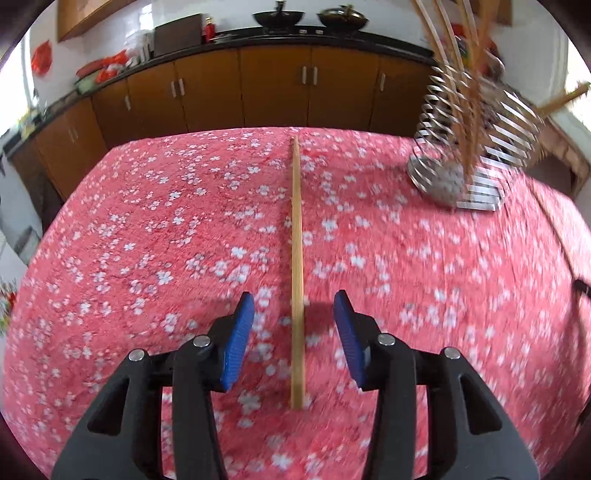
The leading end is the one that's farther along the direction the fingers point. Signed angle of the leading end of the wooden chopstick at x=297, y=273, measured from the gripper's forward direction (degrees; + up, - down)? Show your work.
Ends: upper x=296, y=136; lower x=298, y=409
Axis, lower to upper (right, down, forward): x=0.00, y=-0.78, z=0.62
Fingers: x=-0.01, y=-0.26, z=0.96
Result: 36
